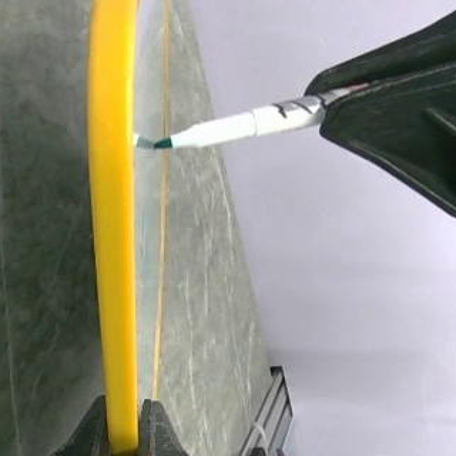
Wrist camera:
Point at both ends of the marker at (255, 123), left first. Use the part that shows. (154, 147) and (365, 96)
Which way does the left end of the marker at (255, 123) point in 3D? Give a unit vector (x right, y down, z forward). [-0.96, 0.22, -0.15]
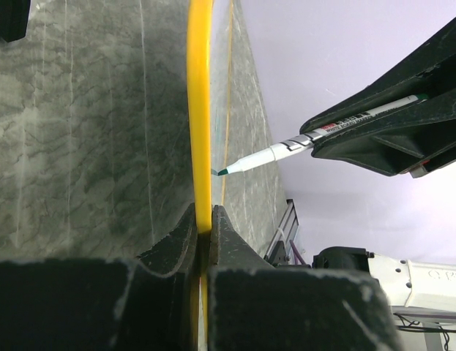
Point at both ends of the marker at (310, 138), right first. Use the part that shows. (425, 91) and (218, 175)
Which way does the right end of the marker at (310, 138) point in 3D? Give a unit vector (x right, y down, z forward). [0.92, -0.38, -0.01]
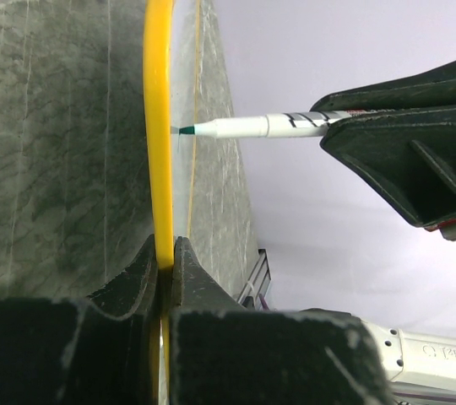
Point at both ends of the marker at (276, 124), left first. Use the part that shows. (179, 134) and (388, 113)
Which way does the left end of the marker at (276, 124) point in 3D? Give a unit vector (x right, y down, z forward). [-0.98, 0.11, -0.16]
